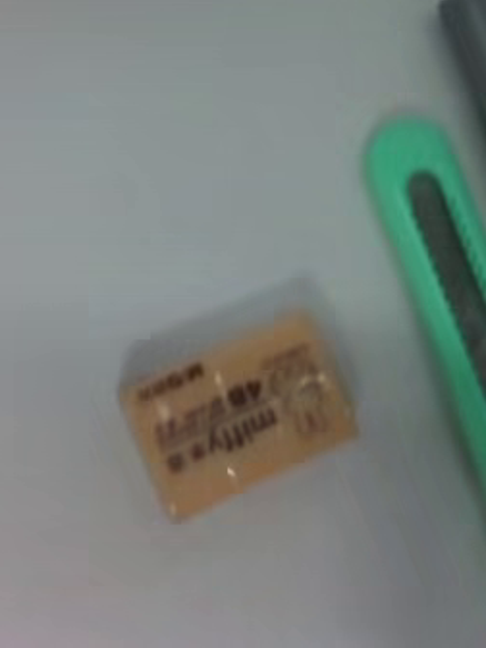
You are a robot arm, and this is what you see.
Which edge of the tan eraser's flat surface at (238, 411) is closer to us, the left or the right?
the left edge

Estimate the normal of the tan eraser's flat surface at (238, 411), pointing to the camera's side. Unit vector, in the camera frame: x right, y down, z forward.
x=0.15, y=-0.10, z=-0.98

